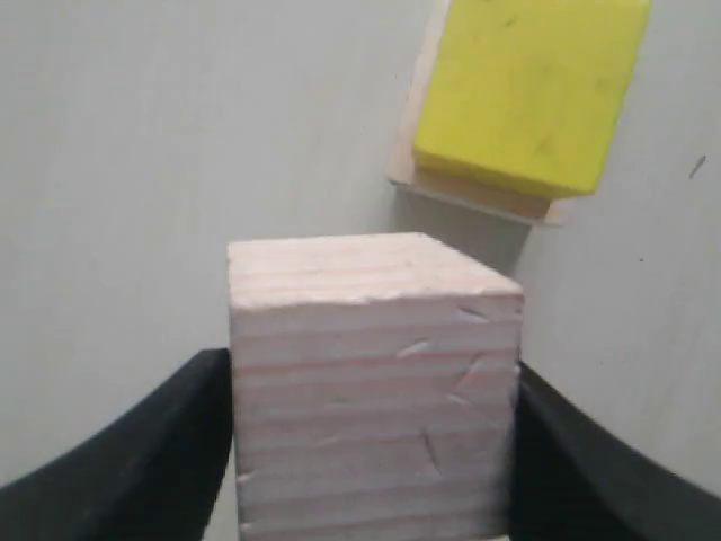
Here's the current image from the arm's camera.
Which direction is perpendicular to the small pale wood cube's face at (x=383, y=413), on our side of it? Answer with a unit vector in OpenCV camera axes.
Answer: (0.22, 0.23, -0.95)
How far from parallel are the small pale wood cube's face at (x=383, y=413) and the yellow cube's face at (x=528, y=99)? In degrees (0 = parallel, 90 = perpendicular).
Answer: 22 degrees
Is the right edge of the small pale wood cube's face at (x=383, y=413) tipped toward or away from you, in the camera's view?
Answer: Away from me
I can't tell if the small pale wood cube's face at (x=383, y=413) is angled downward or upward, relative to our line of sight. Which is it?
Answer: Downward
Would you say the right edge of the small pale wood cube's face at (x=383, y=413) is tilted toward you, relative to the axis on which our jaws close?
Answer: No
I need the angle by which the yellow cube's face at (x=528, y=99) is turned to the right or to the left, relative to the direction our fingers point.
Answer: 8 degrees to the left
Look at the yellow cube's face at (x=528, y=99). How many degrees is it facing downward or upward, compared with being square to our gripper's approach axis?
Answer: 18 degrees upward
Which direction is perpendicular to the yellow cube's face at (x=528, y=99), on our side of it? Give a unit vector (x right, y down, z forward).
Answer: (-0.12, 0.10, -0.99)
